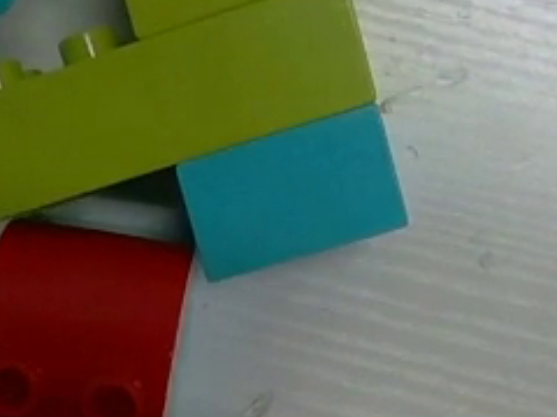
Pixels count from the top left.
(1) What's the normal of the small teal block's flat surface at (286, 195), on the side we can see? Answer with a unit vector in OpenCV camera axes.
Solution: (0.06, 0.08, -0.99)
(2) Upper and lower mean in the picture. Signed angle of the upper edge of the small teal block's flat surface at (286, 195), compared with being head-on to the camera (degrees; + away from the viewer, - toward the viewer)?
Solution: -4
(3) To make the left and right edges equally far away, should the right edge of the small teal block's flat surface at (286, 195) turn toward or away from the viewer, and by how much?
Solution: Turn it toward the viewer by 4°
